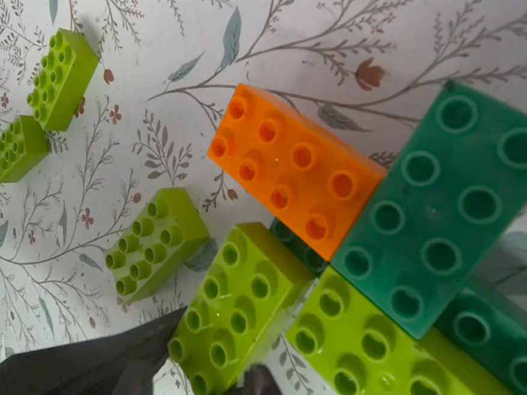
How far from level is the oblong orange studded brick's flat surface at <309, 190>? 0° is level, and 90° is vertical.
3°

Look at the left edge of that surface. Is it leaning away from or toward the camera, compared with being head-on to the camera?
Away from the camera

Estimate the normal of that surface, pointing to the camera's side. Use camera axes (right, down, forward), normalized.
(-0.55, 0.02, -0.84)

